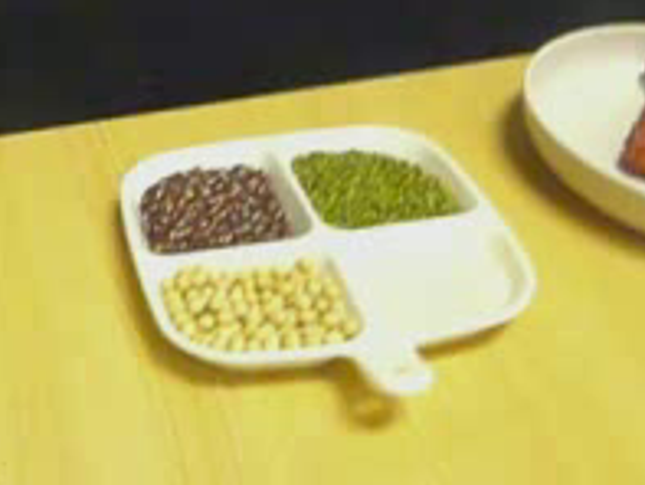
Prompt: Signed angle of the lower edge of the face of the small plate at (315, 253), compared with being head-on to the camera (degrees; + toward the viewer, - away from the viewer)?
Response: 53

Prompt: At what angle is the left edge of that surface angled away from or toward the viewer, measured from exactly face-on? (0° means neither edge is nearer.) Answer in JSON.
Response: {"direction": "toward", "degrees": 5}

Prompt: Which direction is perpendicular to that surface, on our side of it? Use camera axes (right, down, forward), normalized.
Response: [0.06, -0.80, -0.59]

